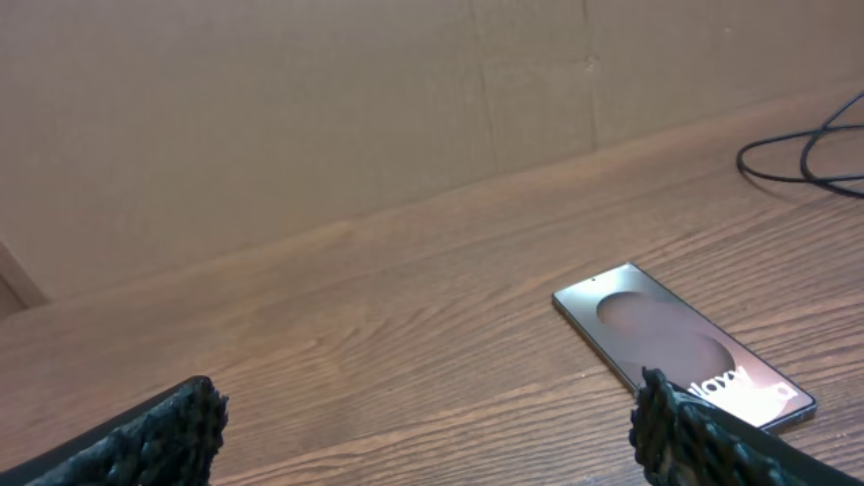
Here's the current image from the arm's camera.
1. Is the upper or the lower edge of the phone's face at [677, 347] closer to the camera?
the lower edge
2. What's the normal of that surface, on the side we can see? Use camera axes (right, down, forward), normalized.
[-0.26, -0.83, -0.49]
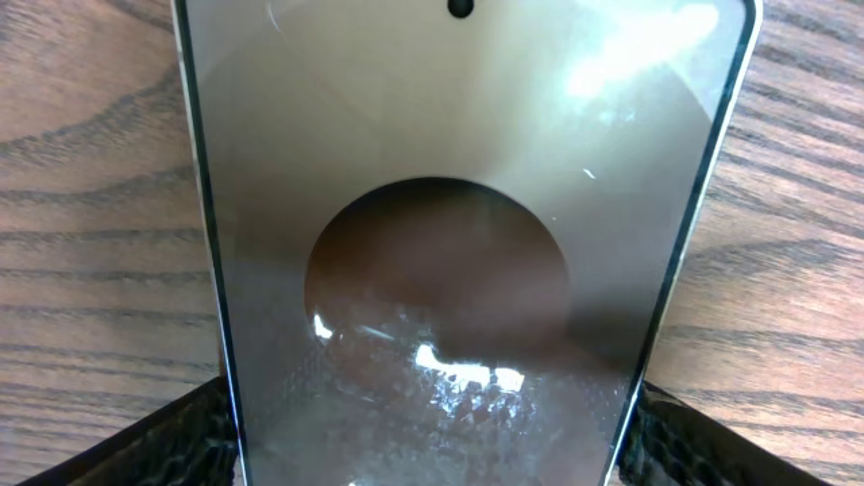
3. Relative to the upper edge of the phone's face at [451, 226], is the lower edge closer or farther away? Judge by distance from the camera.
farther away
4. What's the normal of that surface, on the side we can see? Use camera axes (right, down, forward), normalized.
[-0.02, 0.35, -0.94]
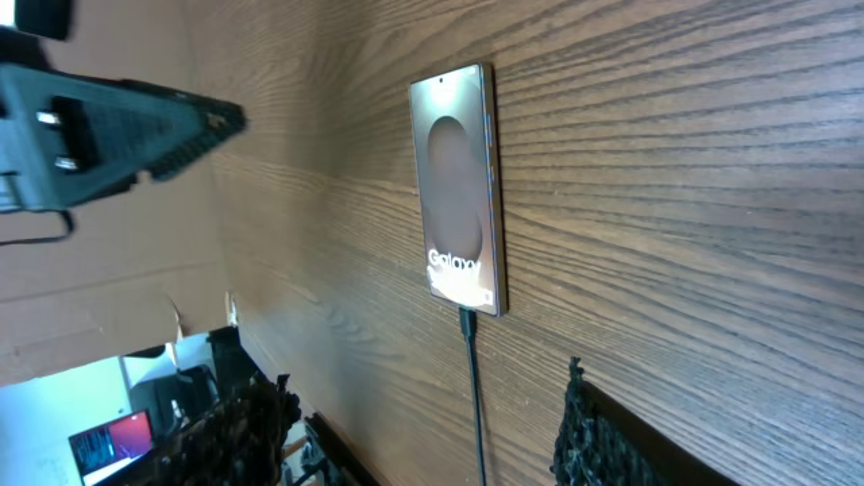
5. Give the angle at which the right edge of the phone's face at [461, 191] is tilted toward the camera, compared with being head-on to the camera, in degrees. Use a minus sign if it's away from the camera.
49
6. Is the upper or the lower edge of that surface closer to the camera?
the upper edge
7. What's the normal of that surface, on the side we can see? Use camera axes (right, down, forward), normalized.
[-0.79, 0.20, -0.58]
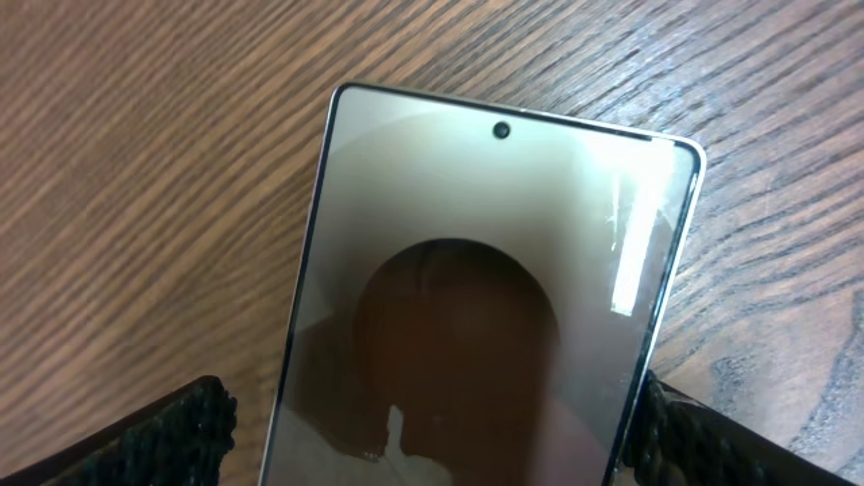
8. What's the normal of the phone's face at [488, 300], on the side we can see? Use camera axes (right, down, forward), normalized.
[-0.21, 0.05, -0.98]
